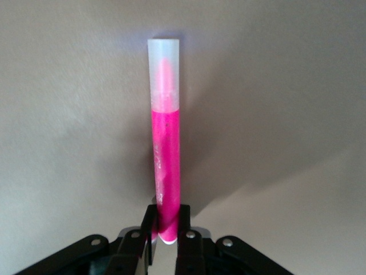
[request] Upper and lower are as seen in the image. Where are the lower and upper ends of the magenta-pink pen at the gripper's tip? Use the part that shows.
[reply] 169,243 and 163,39
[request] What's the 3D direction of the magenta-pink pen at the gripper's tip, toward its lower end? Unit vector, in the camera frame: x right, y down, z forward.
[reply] [0.00, 0.93, 0.37]
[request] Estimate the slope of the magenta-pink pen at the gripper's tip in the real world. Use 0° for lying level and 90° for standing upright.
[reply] 4°.
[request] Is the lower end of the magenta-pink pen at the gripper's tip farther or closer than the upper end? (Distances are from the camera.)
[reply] Farther.
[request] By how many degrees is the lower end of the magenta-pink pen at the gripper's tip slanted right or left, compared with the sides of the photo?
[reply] 2° right.
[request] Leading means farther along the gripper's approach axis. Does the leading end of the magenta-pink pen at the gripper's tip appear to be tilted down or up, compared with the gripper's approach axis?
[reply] Down.
